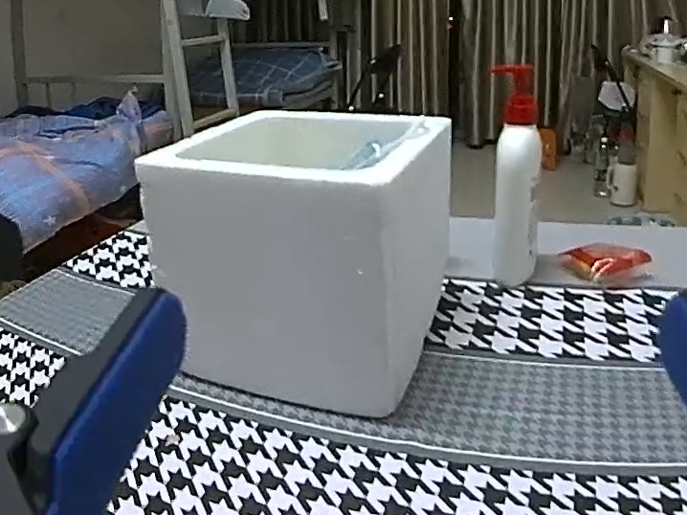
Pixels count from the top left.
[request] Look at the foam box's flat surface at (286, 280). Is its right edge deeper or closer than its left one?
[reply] closer
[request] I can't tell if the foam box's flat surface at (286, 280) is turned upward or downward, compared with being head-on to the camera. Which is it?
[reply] downward
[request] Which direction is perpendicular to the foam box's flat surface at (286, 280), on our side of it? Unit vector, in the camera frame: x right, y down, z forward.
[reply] (-0.36, 0.40, -0.84)
